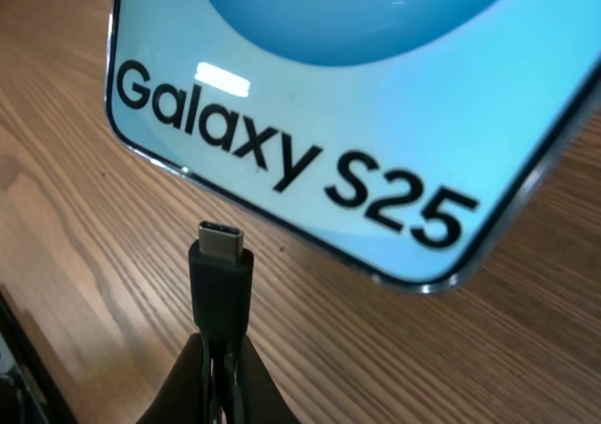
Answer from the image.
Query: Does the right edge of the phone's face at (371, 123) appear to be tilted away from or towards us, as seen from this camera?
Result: Towards us
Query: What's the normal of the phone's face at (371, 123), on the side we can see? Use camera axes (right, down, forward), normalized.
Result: x=-0.36, y=0.28, z=-0.89
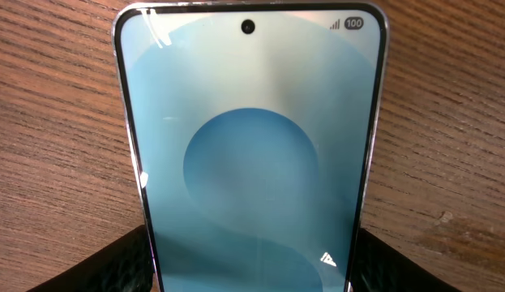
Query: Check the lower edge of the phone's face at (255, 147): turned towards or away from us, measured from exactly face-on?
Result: Away from us
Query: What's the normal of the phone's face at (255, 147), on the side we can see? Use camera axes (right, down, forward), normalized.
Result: x=0.01, y=0.33, z=-0.94
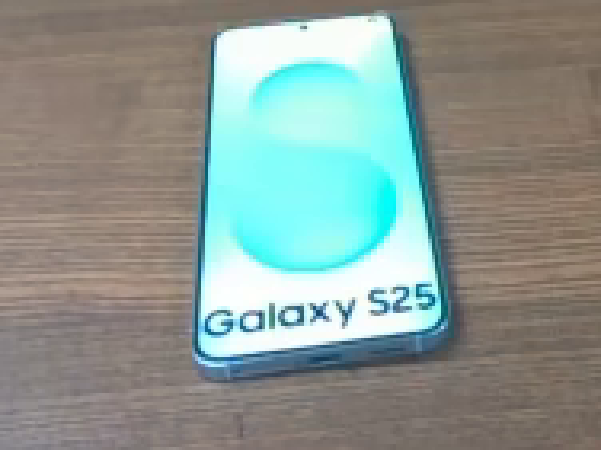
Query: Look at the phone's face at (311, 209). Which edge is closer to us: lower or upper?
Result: The lower edge
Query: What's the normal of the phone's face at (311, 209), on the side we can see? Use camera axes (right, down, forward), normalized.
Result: x=-0.11, y=-0.67, z=-0.74
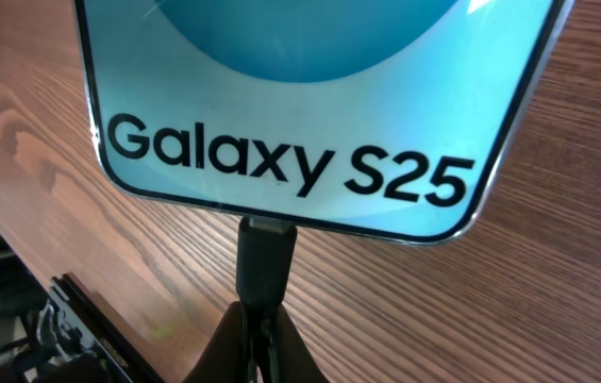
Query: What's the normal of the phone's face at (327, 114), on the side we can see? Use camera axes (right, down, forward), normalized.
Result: x=-0.10, y=0.41, z=-0.90
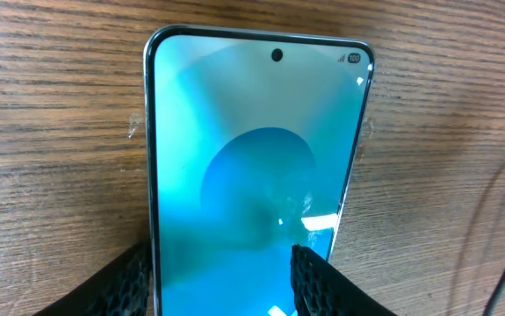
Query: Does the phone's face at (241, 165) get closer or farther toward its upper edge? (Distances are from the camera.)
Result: Closer
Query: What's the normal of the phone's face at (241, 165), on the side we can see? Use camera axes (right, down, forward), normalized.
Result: x=0.38, y=0.34, z=-0.86
